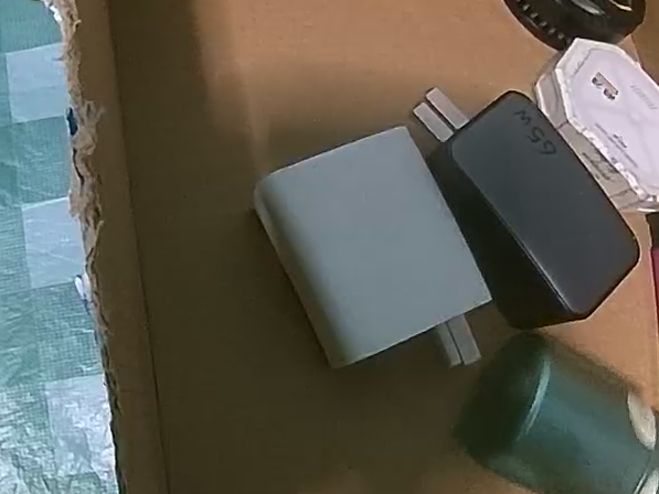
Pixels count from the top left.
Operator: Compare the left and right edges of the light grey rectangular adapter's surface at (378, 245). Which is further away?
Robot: Right.
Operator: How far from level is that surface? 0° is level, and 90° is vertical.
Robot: 0 degrees.
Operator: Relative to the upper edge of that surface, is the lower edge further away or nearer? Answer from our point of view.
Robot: Nearer.
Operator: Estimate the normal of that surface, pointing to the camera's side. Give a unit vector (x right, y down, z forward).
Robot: x=0.23, y=-0.23, z=-0.95
